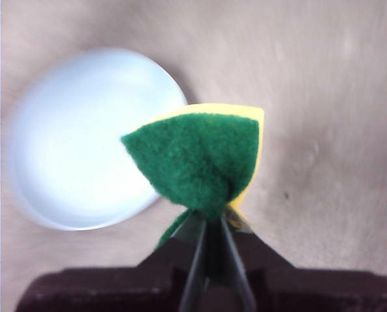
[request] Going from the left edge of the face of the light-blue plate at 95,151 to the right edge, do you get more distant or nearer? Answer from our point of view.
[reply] nearer
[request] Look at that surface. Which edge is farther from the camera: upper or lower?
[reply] upper
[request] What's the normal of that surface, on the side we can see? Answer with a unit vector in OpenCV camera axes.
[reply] [-0.15, -0.28, -0.95]
